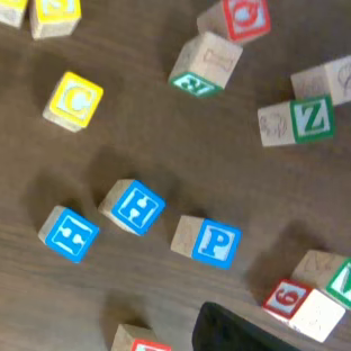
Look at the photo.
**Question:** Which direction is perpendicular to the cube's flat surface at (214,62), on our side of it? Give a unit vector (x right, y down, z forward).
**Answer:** (0.47, 0.03, -0.88)

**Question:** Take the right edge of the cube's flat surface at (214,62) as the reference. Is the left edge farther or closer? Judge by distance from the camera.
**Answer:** closer

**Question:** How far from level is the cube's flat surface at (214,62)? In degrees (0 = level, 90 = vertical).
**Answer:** 2 degrees

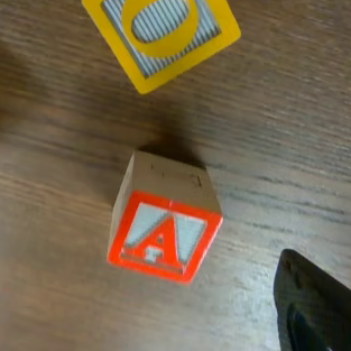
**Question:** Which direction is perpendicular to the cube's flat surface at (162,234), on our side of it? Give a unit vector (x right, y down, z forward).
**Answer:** (0.06, 0.45, -0.89)

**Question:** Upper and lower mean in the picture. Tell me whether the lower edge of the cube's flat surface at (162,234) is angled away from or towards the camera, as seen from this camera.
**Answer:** away

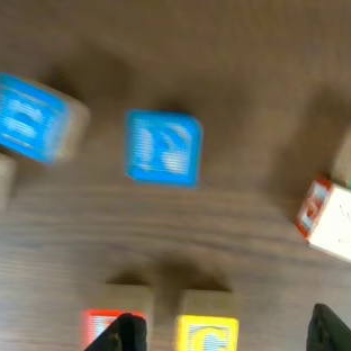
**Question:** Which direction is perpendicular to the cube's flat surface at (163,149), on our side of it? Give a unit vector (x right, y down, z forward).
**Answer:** (-0.09, 0.14, -0.99)

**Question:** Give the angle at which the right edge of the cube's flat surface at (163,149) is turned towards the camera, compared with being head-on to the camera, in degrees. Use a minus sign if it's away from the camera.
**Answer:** 7

